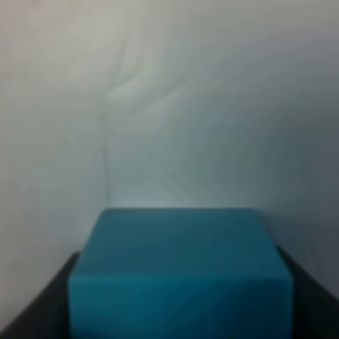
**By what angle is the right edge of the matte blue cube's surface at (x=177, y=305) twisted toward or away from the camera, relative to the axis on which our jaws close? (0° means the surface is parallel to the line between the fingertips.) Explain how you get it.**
Normal (right, down, forward): (0.04, 0.24, -0.97)
Line between the fingertips: (1.00, 0.00, 0.06)
Result: toward by 1°

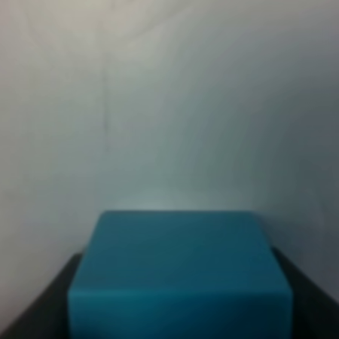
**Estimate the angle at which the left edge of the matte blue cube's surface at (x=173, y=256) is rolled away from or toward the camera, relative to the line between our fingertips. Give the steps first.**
Normal (right, down, forward): (0.01, -0.91, -0.41)
Line between the fingertips: (1.00, 0.00, 0.06)
Result: away by 1°

